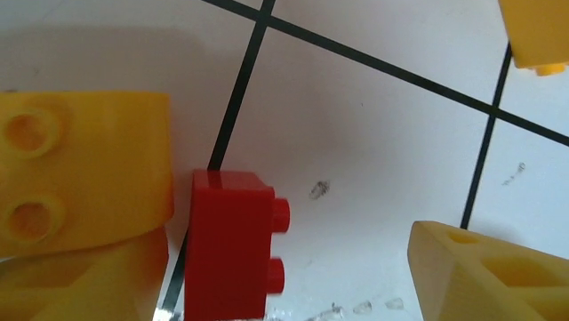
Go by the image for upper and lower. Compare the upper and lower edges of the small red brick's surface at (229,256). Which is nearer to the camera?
Upper.
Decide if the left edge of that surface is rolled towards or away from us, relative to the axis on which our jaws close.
Towards.
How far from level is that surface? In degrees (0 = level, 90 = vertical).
1°.
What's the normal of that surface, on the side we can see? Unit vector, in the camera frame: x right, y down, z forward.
(0.26, 0.13, -0.95)
